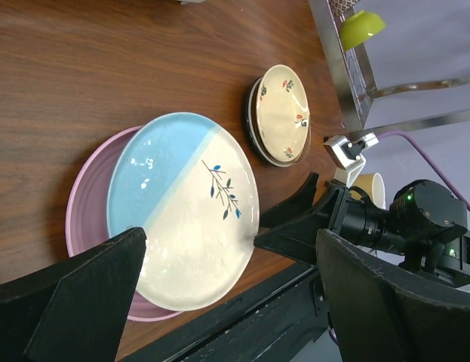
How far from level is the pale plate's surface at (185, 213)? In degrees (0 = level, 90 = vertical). 2°
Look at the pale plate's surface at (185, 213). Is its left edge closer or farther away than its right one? closer
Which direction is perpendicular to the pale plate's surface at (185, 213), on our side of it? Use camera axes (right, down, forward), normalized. x=0.76, y=-0.08, z=-0.65
